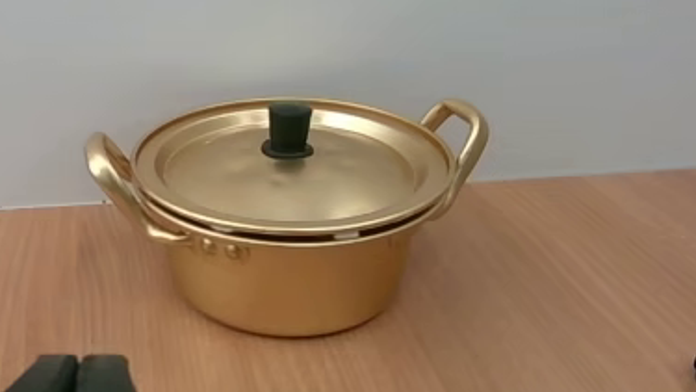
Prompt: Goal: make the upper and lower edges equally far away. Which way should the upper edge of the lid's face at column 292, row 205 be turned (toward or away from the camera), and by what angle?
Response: Turn it toward the camera by 64°

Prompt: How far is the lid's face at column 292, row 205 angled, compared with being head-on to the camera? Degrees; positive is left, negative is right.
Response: -2

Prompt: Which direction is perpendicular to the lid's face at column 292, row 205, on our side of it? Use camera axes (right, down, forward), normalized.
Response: x=0.05, y=-0.90, z=-0.43

